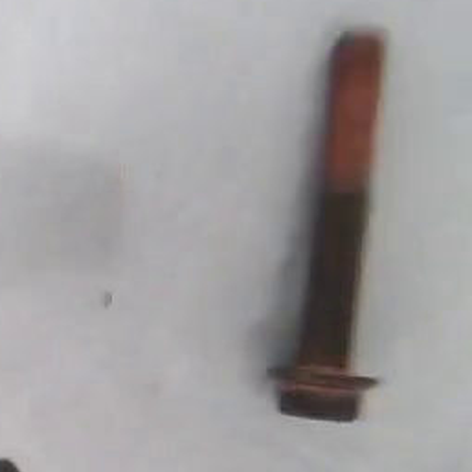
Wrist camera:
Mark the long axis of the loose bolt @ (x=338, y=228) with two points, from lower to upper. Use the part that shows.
(x=317, y=419) and (x=360, y=30)
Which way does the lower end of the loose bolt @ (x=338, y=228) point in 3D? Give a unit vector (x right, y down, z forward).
(-0.09, 1.00, -0.02)
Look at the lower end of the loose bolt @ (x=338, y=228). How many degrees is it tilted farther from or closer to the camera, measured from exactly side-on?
2 degrees closer to the camera
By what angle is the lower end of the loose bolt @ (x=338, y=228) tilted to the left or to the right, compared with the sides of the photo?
6 degrees to the left
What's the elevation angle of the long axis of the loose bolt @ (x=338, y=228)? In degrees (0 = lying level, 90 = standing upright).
3 degrees
